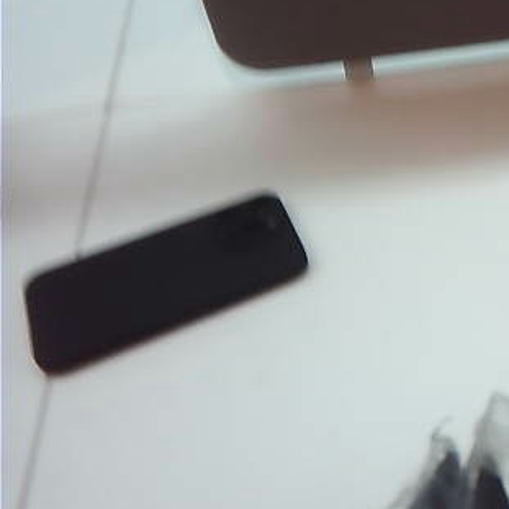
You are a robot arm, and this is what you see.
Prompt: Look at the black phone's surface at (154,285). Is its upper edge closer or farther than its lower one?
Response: farther

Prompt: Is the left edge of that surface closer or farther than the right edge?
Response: farther

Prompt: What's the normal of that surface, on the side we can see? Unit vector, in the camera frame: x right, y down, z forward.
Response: x=-0.26, y=-0.65, z=-0.71

